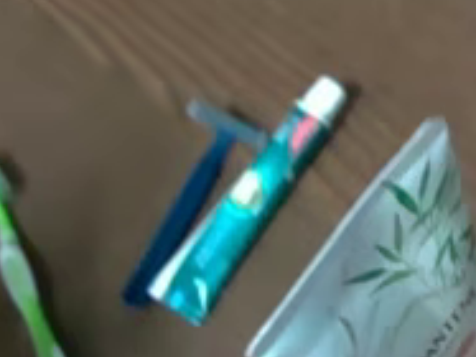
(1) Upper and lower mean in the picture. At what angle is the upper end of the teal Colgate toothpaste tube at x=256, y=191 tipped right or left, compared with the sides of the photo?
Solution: right by 37°
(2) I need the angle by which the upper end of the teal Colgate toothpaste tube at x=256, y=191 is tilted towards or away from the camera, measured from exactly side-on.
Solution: away from the camera by 5°
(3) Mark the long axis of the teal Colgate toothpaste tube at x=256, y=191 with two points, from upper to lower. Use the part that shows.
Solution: x=337, y=83 and x=169, y=308
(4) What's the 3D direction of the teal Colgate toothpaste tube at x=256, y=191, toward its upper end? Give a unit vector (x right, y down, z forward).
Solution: x=0.58, y=-0.81, z=0.08
